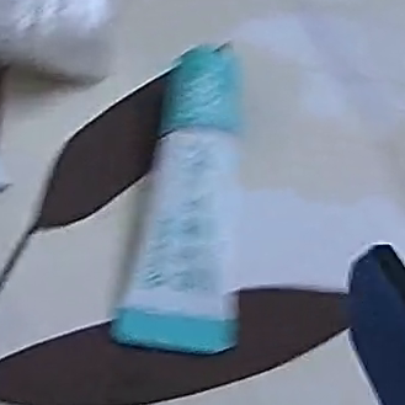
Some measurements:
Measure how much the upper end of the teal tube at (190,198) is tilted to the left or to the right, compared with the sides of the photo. 10° to the right.
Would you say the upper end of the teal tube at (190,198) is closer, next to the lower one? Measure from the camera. No.
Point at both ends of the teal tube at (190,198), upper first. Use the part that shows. (214,45) and (162,351)
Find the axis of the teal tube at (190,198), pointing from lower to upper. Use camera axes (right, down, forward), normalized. x=0.12, y=-0.81, z=0.58
